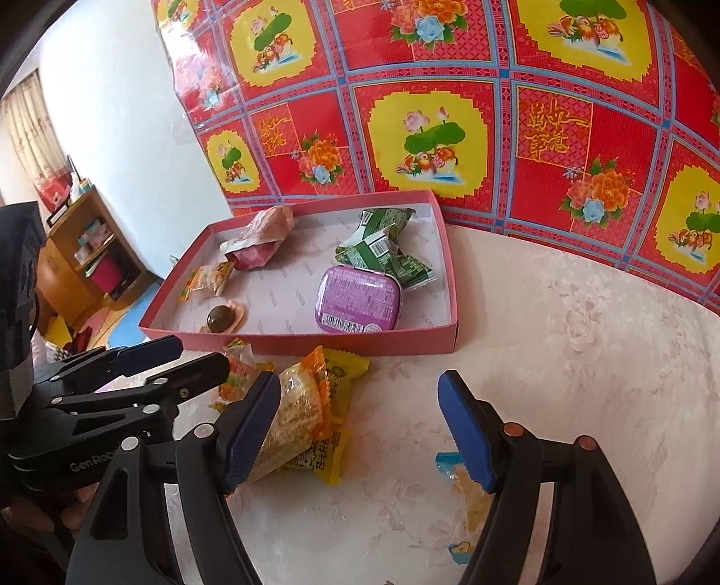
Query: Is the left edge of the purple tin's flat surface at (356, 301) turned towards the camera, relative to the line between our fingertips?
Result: nope
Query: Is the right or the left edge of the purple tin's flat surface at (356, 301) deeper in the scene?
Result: left
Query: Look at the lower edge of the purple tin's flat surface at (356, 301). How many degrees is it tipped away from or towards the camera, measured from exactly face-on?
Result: 0 degrees
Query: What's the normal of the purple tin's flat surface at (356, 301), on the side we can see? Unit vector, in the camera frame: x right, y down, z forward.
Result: (-0.44, -0.03, -0.90)
